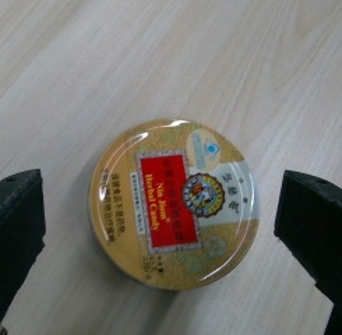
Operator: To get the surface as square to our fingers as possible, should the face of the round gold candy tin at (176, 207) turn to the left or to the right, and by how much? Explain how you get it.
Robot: Normal (right, down, forward): [0.19, -0.28, -0.94]
Fingers: [-0.11, -0.30, 0.95]
Result: turn it 5 deg to the left
